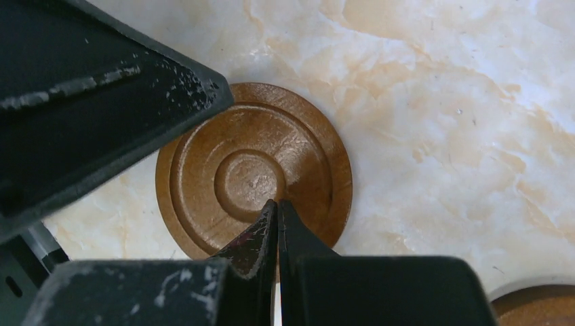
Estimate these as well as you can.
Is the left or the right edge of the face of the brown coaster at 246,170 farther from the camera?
the left edge
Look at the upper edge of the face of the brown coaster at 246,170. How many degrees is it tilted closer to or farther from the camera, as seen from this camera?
closer to the camera by 6 degrees
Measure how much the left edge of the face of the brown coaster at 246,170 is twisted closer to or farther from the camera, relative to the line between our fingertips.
farther from the camera by 9 degrees
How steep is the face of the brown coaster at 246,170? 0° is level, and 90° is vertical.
2 degrees
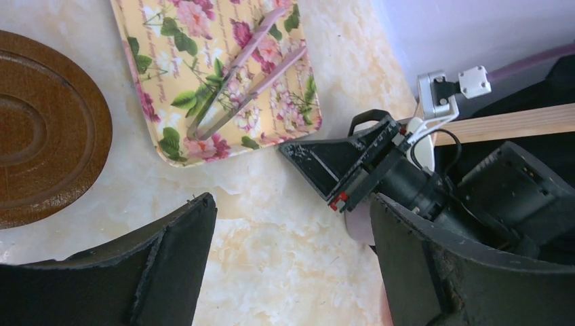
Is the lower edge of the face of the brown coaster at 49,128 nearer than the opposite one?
yes
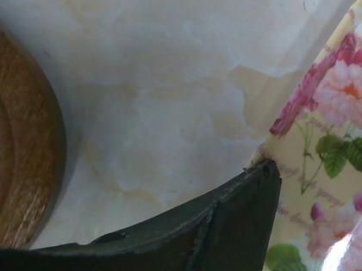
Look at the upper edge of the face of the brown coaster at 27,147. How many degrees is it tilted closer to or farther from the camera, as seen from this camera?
closer to the camera by 3 degrees
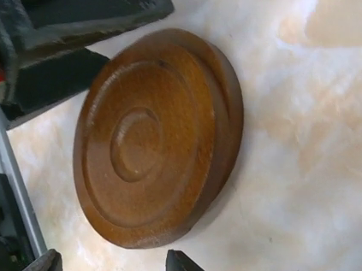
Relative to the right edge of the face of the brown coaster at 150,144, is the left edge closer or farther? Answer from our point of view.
farther
